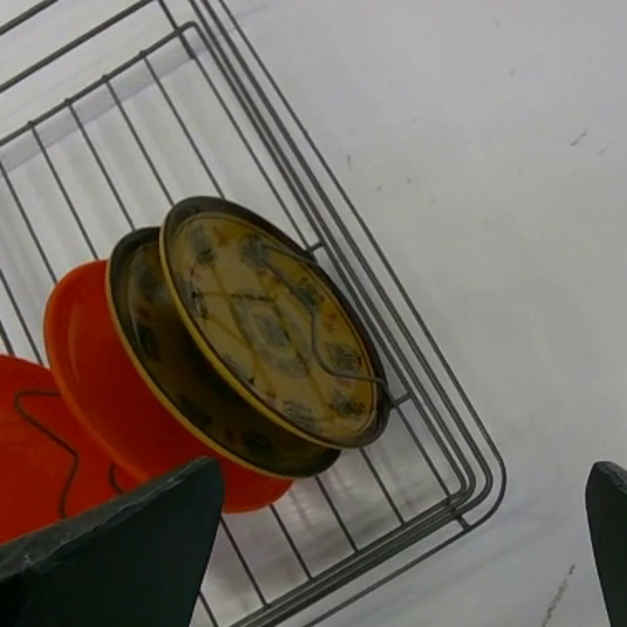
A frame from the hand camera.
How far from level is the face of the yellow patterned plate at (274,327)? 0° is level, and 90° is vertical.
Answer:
63 degrees
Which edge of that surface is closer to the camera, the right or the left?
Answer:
the left edge
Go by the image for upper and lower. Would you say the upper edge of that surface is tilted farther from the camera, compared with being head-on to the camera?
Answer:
yep
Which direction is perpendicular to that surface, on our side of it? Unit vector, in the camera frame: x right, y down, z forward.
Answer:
(0.65, -0.56, -0.51)
